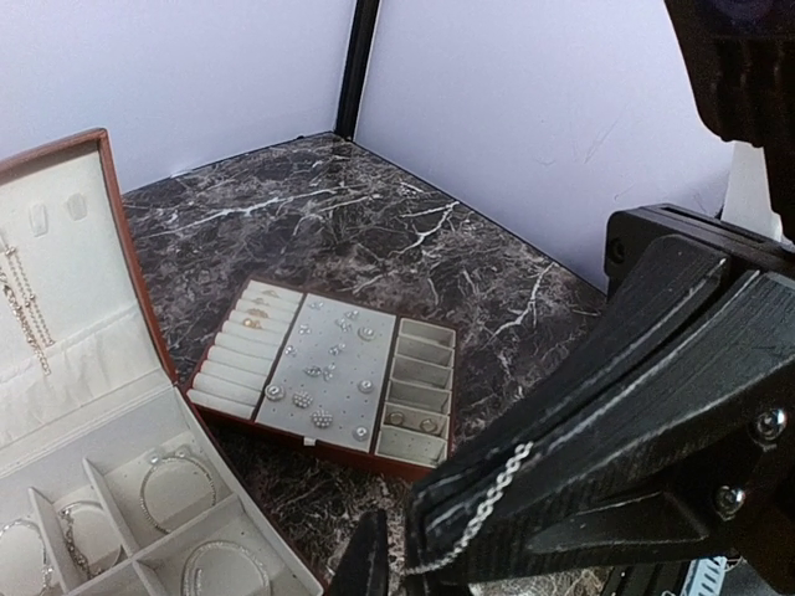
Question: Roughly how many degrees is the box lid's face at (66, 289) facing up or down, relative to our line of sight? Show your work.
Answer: Normal (right, down, forward): [0.73, 0.35, -0.59]
Result: 20 deg down

